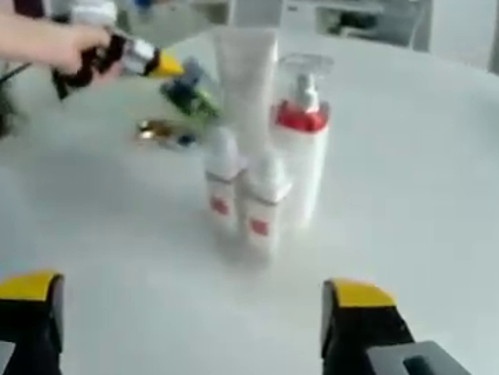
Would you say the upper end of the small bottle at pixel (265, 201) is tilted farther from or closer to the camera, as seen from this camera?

Closer

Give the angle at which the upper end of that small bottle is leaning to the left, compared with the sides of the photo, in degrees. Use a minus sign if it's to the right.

-4

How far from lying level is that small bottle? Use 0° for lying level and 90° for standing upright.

82°

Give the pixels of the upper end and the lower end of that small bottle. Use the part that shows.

(267, 148) and (260, 253)

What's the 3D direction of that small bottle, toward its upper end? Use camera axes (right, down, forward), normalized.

(0.02, -0.83, -0.55)

